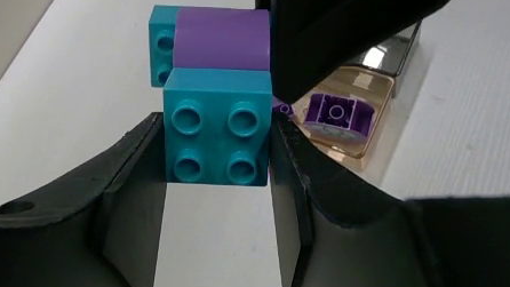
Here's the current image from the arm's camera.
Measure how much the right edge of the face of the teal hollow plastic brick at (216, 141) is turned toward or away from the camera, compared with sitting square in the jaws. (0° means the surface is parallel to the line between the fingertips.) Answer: 0 degrees
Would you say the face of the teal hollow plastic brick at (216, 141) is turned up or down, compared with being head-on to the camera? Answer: down
